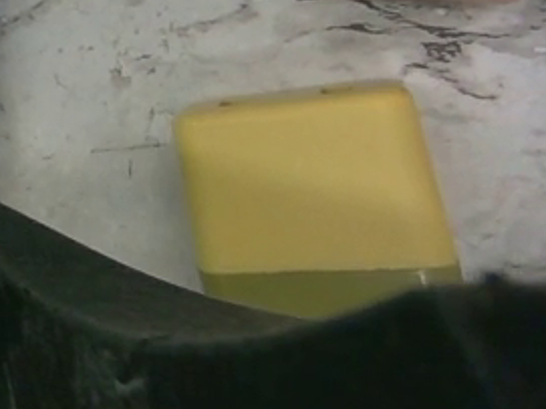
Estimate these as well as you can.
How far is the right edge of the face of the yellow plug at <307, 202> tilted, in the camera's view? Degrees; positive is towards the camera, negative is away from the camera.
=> 2
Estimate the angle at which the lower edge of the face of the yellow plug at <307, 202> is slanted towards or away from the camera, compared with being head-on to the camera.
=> Away by 6 degrees.
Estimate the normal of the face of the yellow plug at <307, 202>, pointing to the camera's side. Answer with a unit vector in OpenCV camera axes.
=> x=-0.06, y=0.11, z=-0.99
